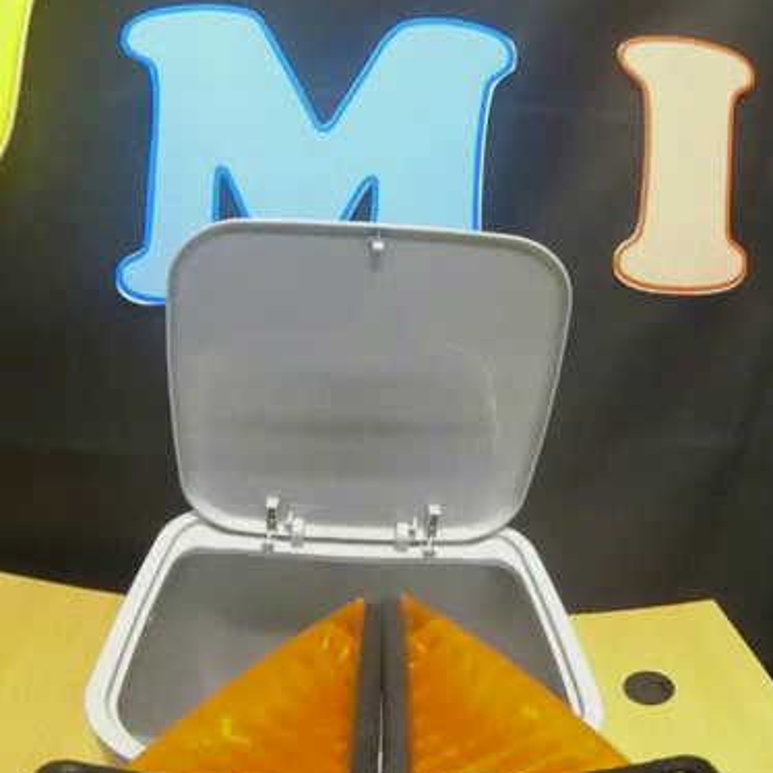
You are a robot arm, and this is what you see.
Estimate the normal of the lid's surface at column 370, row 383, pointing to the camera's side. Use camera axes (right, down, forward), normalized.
[0.07, 0.43, -0.90]
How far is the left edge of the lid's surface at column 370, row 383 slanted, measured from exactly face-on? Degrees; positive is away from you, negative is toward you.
-3
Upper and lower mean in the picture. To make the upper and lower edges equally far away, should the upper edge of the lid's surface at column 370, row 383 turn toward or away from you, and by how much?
Turn it away from me by 25 degrees.
